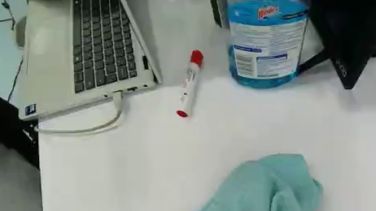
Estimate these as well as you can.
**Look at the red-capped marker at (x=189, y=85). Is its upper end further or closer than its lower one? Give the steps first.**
Ends: upper (x=198, y=50); lower (x=182, y=116)
Axis, lower to upper (right, down, forward): x=0.25, y=-0.80, z=0.55
Result: Further.

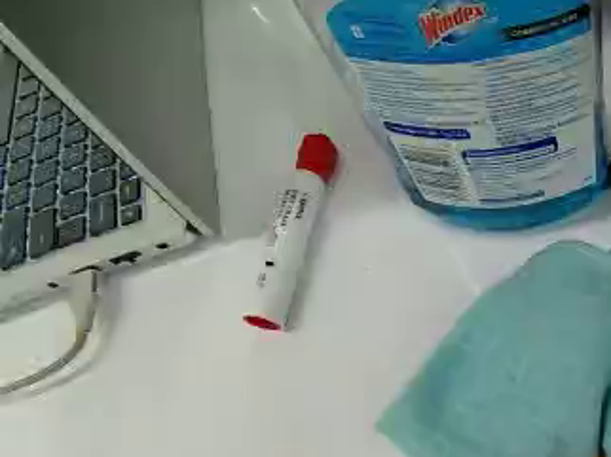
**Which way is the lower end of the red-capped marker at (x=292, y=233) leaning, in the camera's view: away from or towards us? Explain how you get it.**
Ends: lower (x=262, y=328); upper (x=324, y=136)
Axis, upper to lower (right, down, forward): x=-0.29, y=0.81, z=-0.50
Result: Towards.

